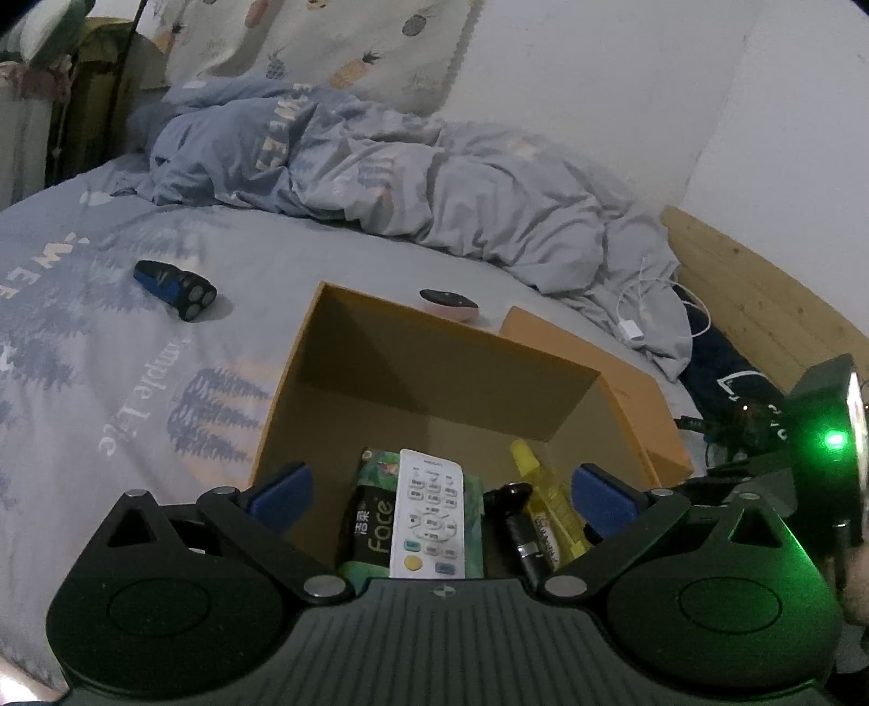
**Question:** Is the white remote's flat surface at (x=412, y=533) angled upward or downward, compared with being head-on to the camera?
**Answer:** Up.

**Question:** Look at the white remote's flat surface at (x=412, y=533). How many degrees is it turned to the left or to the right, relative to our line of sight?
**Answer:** 23° right.

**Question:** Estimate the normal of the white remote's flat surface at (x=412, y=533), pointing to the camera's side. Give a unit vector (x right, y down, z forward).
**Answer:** x=0.40, y=-0.72, z=-0.57

